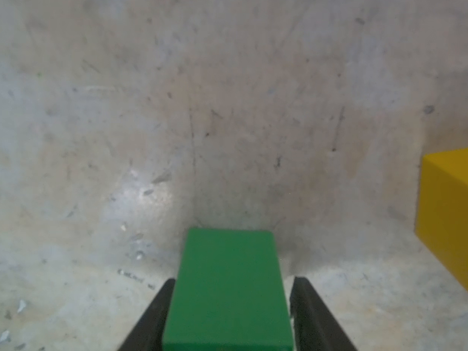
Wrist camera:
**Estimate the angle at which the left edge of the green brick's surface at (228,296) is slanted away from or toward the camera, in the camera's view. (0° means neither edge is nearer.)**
4 degrees toward

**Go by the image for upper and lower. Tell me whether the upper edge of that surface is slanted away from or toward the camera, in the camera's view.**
away

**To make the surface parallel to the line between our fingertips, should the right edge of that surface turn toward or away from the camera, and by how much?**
turn it 4 degrees toward the camera

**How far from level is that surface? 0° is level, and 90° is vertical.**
87 degrees

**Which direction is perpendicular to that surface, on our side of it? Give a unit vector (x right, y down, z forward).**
(0.07, -0.85, -0.52)

